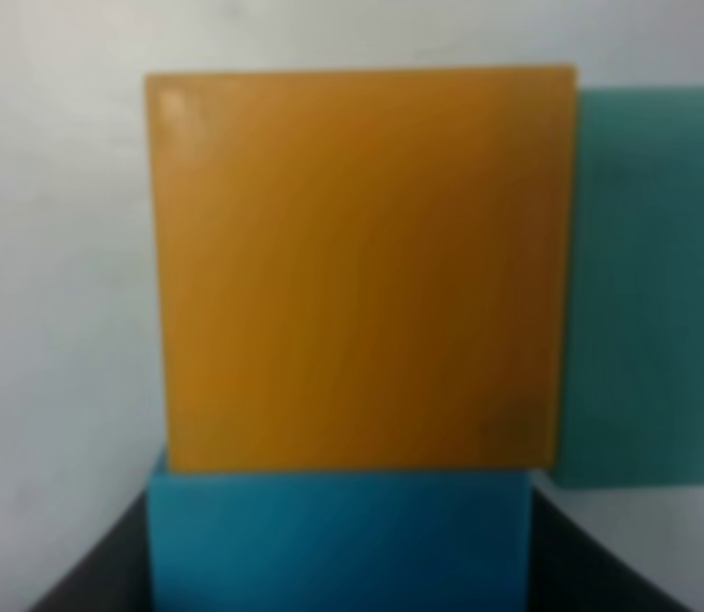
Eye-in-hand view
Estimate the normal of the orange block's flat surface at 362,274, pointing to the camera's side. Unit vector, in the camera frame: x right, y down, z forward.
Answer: [0.08, 0.21, -0.97]
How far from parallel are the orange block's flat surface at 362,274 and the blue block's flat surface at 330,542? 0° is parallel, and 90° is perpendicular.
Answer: 2°.
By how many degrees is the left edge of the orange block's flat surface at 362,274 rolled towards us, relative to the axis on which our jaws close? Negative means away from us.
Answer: -1
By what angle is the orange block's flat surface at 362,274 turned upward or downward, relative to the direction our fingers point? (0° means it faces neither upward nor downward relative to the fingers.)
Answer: Up by 10°.
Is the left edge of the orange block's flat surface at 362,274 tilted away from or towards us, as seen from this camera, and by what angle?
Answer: Towards by 6°.
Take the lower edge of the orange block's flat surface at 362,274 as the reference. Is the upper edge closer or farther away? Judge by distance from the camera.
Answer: Closer.
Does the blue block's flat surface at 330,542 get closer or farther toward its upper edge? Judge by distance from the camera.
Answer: Closer.
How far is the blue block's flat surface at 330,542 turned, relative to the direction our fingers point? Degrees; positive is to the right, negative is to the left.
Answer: -2
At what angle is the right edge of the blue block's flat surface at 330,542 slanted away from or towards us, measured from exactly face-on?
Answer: Away by 2°.
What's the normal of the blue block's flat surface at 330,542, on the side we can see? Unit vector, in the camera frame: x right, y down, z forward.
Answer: [0.07, 0.18, -0.98]
